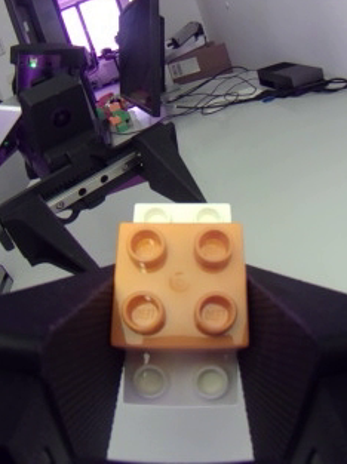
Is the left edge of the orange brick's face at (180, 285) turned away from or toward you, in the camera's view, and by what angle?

4 degrees away from me.

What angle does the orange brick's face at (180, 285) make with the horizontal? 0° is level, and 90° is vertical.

43 degrees.

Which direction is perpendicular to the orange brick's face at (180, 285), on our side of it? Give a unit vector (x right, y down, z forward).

x=-0.08, y=-0.22, z=-0.97

